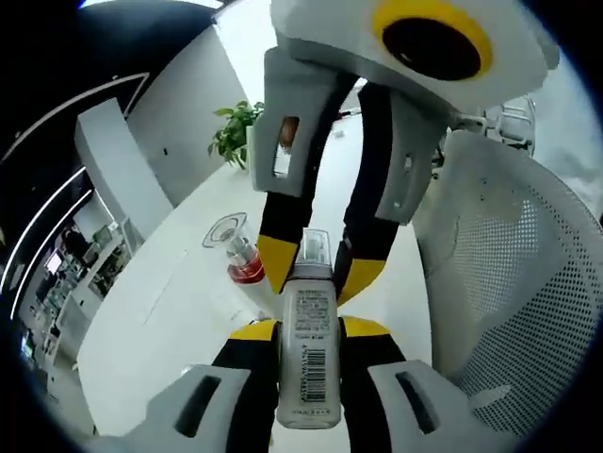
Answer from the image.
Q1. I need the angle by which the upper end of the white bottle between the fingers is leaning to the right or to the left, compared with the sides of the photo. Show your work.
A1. Ends: upper [311, 229]; lower [308, 428]
Result: Right by 1 degree.

